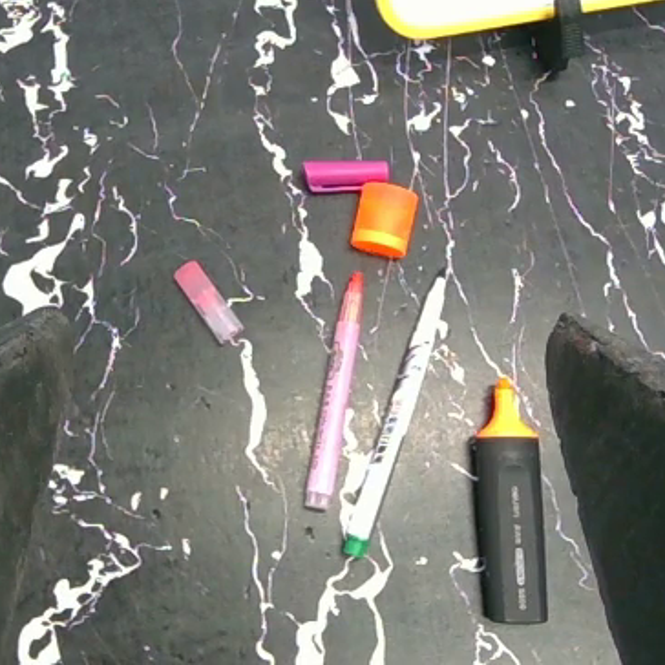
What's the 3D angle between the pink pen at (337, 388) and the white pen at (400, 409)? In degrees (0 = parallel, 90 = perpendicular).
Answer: 11°
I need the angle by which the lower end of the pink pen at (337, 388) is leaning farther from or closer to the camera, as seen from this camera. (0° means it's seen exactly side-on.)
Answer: closer by 12°
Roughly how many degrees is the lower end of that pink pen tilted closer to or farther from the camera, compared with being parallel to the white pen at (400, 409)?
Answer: farther by 3°
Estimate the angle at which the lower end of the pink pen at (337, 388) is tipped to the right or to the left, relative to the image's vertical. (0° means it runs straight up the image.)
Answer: left by 9°
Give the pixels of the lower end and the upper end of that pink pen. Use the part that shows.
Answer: (317, 510) and (356, 272)
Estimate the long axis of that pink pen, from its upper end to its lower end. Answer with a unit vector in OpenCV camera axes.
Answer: x=-0.17, y=0.95, z=-0.27
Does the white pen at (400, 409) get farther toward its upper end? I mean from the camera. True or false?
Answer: true
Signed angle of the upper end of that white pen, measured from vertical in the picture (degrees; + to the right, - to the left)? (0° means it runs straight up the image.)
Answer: 18
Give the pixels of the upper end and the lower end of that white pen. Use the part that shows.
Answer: (445, 269) and (351, 557)
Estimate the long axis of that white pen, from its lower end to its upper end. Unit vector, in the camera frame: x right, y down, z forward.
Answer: x=0.34, y=-0.89, z=0.31
